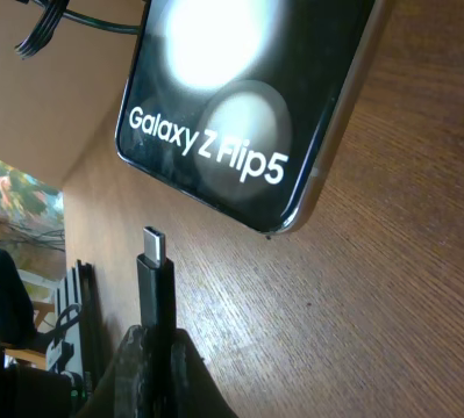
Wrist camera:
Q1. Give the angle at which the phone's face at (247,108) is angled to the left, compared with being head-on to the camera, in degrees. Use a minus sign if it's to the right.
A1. 36

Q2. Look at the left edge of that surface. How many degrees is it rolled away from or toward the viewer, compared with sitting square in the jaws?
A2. 46° away

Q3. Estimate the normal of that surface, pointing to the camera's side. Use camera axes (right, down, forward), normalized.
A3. (-0.59, -0.03, -0.80)

